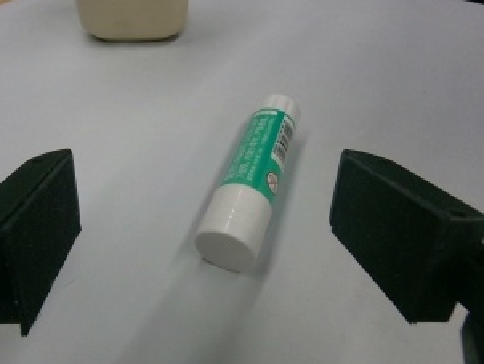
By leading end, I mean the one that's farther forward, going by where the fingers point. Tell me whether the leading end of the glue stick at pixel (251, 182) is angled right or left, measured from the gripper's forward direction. Right
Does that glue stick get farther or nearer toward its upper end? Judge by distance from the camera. Farther
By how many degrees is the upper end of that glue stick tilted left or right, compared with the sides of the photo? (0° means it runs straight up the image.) 21 degrees right
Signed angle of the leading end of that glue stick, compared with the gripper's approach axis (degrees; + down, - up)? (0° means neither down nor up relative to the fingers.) -34
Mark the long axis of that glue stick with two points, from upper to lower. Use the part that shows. (284, 95) and (219, 266)
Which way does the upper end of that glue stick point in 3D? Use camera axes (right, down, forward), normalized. x=0.28, y=-0.72, z=0.63
